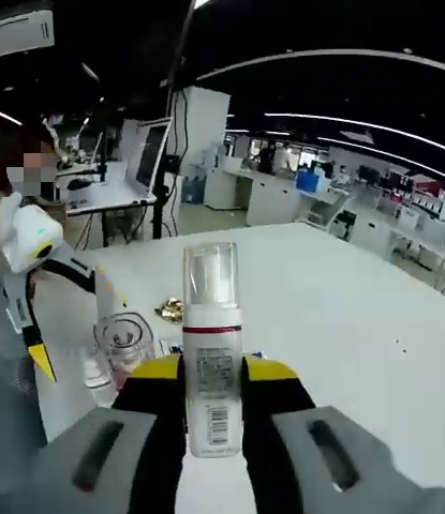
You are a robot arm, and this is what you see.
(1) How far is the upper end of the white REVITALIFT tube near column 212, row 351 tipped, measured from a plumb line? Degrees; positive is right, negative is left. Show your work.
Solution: Ends: upper column 210, row 243; lower column 215, row 456
Axis, lower to upper (right, down, forward): (-0.02, -1.00, 0.08)
Up: (0.13, -0.89, -0.43)
Result: -13
